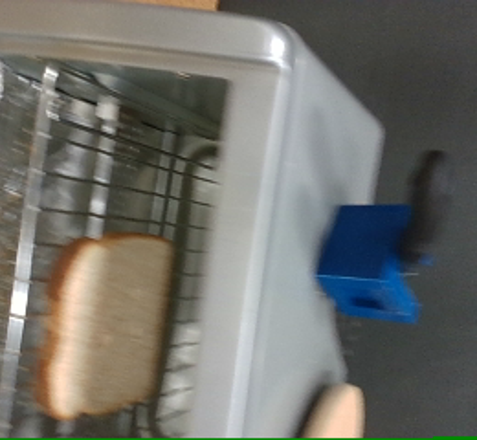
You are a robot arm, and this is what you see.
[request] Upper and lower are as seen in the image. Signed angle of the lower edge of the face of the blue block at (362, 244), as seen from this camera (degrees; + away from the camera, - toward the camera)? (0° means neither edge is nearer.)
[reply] -37
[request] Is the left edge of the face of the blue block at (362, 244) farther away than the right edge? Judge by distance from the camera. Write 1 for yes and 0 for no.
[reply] 1
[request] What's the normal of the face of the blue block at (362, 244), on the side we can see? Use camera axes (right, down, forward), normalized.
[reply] x=-0.50, y=-0.60, z=-0.63
